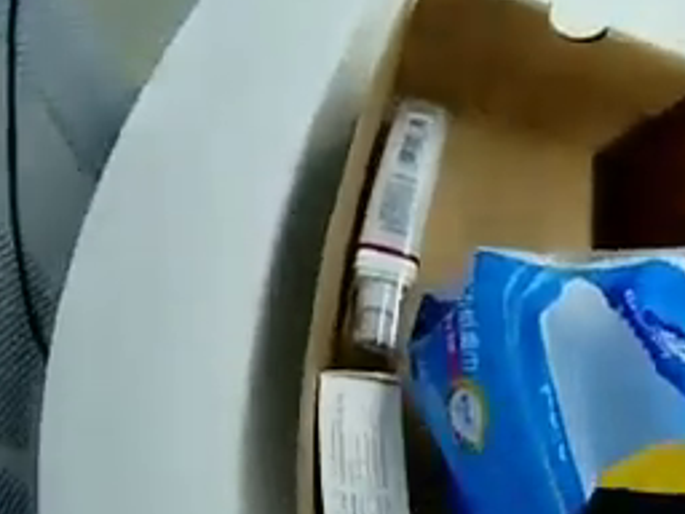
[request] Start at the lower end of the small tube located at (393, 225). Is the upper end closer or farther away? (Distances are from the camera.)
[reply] farther away
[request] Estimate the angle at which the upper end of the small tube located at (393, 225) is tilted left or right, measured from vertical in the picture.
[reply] right by 13°
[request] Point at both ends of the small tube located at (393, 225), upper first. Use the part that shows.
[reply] (427, 104) and (370, 348)
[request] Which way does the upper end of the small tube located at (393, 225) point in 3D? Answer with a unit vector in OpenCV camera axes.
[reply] [0.26, -0.91, 0.33]
